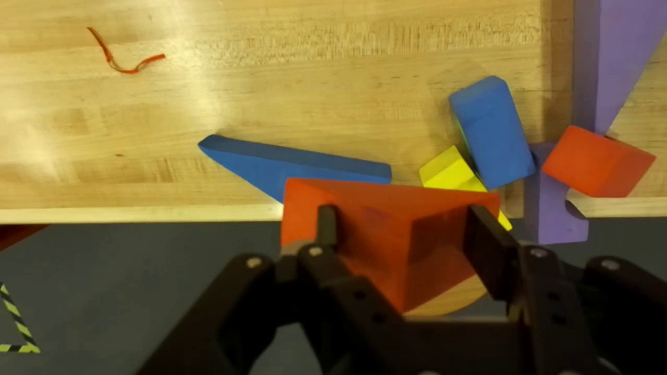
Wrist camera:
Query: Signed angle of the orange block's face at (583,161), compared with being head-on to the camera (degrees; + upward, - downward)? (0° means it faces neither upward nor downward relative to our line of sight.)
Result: 3
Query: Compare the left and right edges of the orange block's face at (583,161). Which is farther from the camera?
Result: The left edge
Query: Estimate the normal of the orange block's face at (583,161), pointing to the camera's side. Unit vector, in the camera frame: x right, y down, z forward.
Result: x=-0.81, y=0.00, z=-0.59
